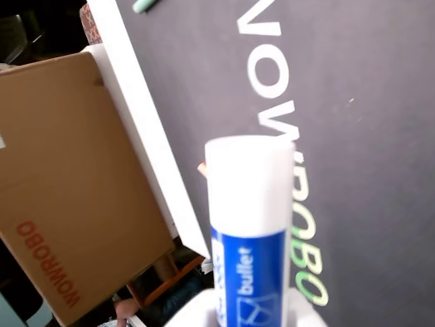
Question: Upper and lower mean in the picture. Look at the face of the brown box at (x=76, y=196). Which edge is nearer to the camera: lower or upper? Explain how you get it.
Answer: Normal (right, down, forward): [0.61, 0.10, -0.79]
Result: The upper edge.

